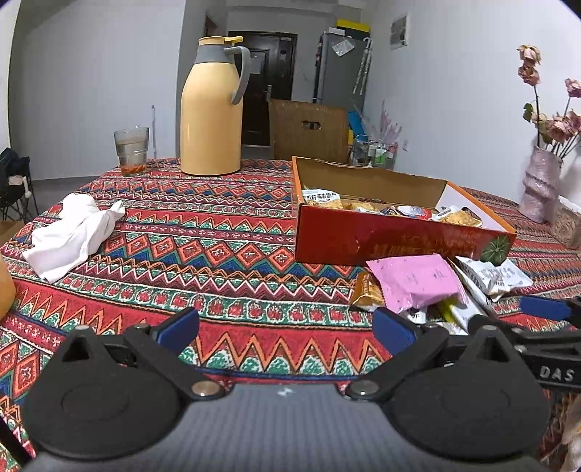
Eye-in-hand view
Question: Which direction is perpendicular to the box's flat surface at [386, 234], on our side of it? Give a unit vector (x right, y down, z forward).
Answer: x=0.02, y=0.54, z=-0.84

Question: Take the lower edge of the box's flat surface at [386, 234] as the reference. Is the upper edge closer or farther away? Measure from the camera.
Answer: closer

